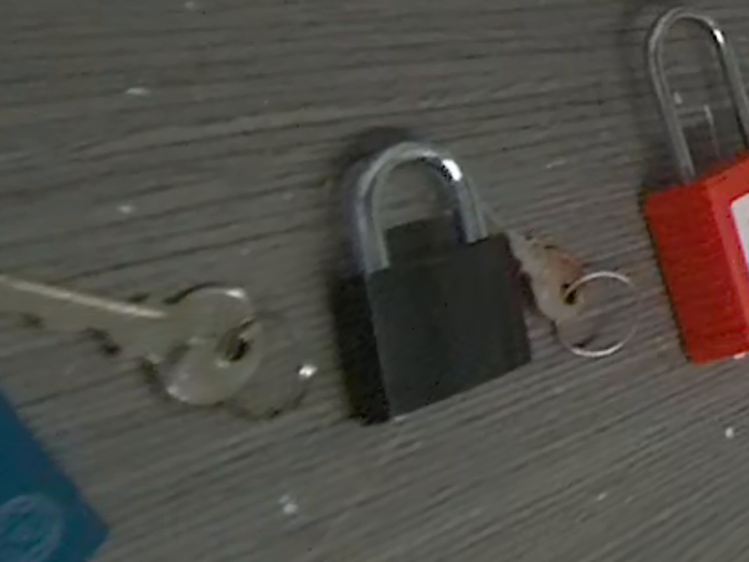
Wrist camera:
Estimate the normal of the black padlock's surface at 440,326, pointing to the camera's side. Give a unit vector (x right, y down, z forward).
(0.61, -0.14, -0.78)
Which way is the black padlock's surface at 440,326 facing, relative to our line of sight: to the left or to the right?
right
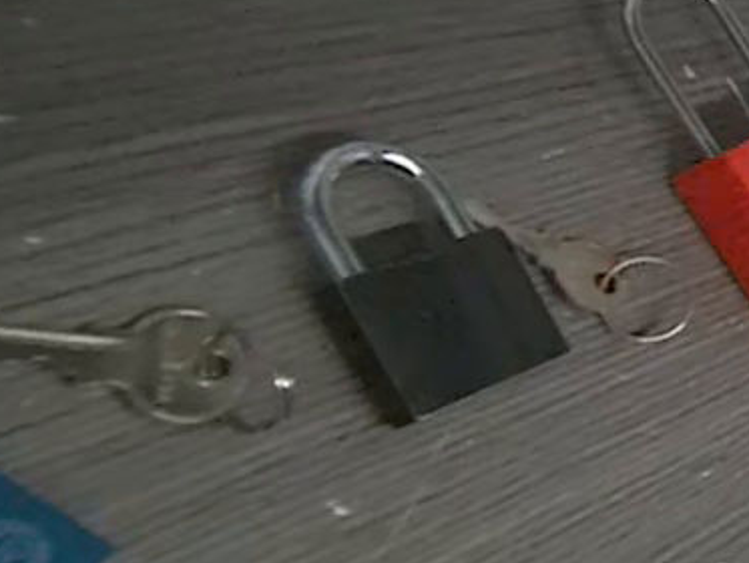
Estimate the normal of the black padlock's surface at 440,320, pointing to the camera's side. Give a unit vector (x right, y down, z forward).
(0.45, -0.29, -0.84)
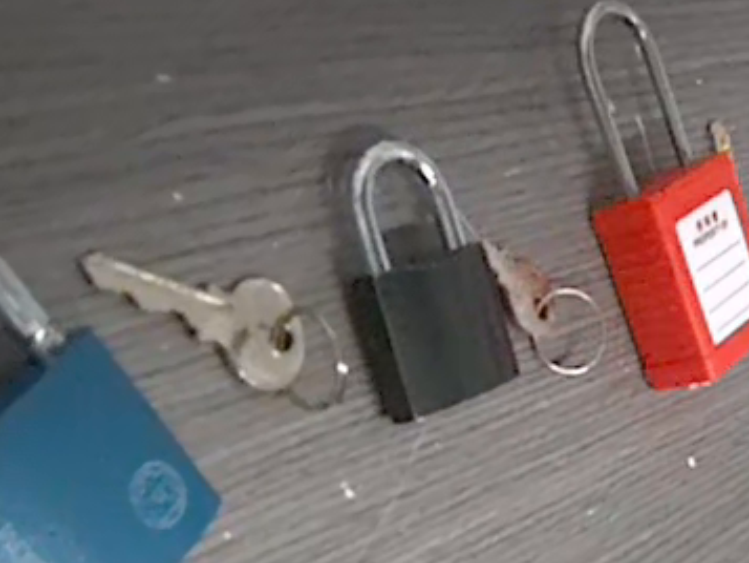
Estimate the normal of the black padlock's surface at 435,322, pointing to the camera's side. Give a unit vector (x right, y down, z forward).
(0.61, -0.21, -0.76)
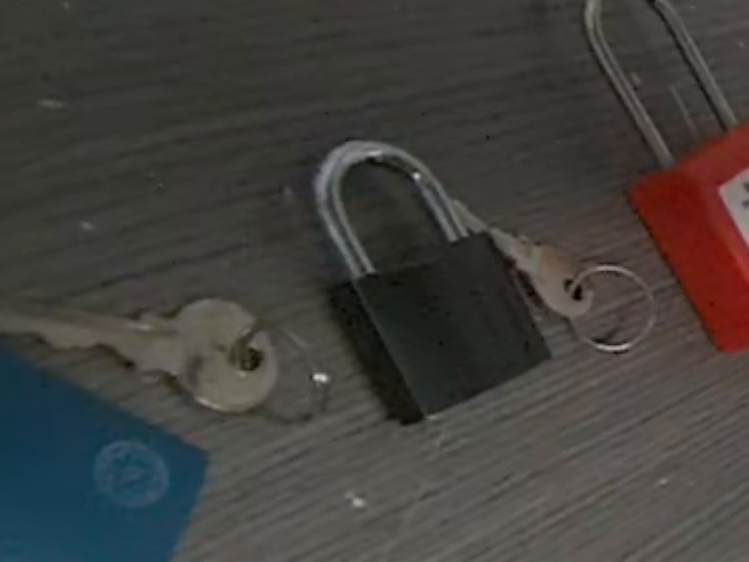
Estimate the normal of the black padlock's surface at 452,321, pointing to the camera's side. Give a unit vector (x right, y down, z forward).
(0.60, -0.24, -0.77)
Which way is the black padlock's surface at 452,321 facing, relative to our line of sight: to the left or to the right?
right
